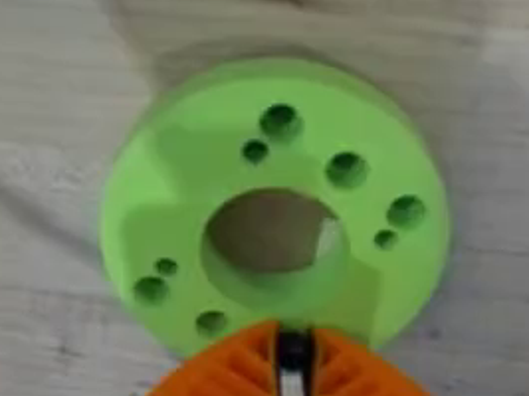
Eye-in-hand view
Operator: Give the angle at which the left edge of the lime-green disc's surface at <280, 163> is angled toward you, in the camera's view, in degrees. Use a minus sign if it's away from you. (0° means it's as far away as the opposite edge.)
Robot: 0
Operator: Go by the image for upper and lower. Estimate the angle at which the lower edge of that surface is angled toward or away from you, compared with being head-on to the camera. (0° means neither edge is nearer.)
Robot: 23 degrees away
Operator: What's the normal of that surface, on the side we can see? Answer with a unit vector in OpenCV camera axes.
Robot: (-0.01, 0.43, -0.90)
